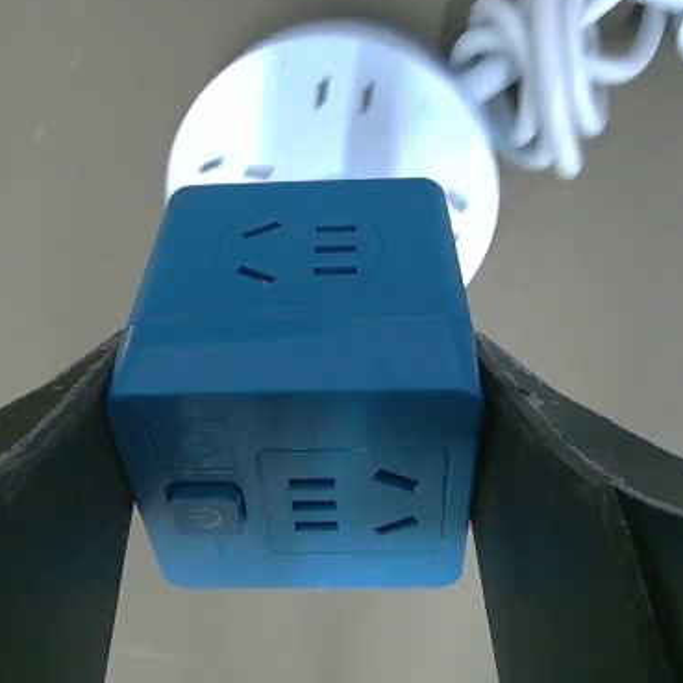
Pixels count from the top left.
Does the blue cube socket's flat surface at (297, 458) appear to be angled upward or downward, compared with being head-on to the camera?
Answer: down
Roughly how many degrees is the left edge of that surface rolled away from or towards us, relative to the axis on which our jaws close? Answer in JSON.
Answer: {"direction": "away", "degrees": 2}
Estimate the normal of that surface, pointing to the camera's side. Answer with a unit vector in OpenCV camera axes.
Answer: [0.00, 0.62, -0.78]
